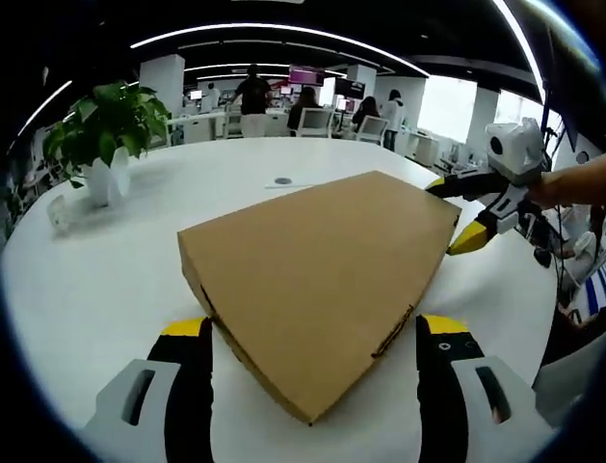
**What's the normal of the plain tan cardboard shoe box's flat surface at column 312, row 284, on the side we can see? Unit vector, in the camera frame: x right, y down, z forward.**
(0.07, -0.81, -0.59)

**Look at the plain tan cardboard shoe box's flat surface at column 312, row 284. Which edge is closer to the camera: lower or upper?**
Lower.

